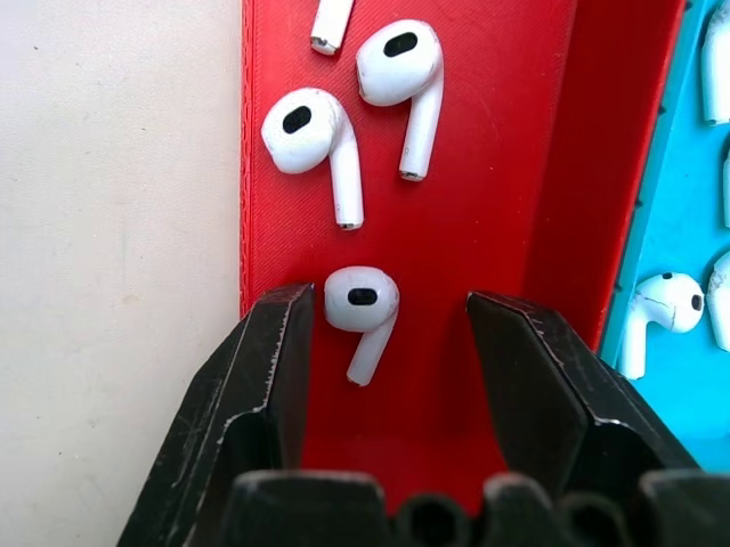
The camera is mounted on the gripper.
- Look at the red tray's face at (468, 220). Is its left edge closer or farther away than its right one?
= Closer.
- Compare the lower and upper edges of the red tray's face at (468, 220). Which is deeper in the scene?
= The lower edge.
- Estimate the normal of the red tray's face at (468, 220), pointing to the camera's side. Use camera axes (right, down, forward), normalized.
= x=0.12, y=0.26, z=-0.96
